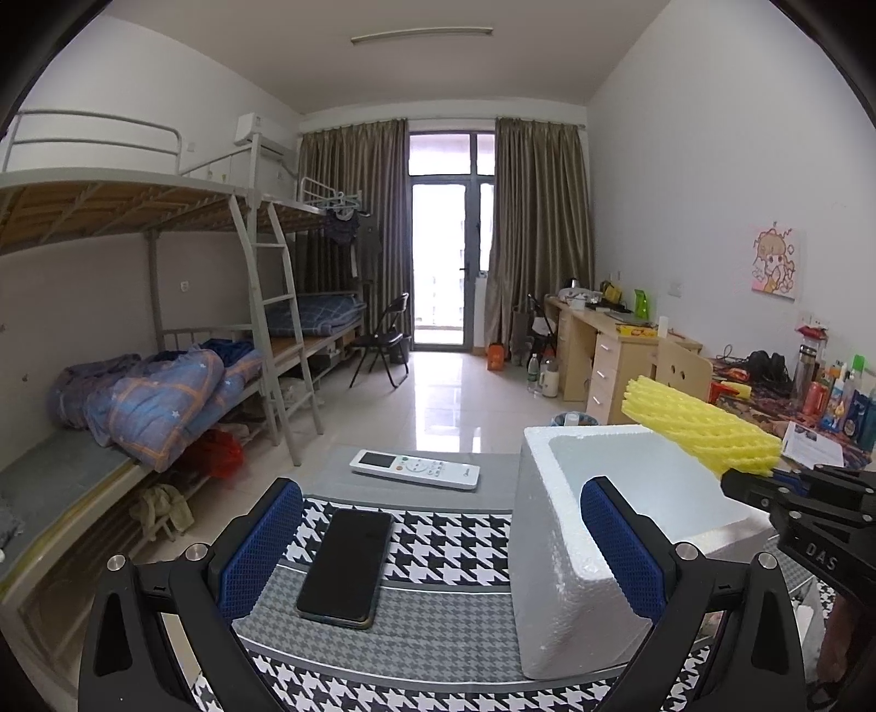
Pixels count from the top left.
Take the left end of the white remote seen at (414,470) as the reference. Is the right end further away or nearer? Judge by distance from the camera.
Nearer.
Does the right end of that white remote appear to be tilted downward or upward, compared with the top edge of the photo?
Down.
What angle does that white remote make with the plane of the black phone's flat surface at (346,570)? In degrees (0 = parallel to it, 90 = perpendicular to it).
0 degrees.
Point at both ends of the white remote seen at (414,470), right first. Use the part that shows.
(478,479) and (350,459)
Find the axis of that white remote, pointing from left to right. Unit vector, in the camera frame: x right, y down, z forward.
x=0.97, y=0.07, z=-0.23
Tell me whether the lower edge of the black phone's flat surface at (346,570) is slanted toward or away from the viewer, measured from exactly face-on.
Toward.
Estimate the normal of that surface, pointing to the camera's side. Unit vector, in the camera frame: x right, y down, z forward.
x=0.00, y=-0.96, z=-0.27
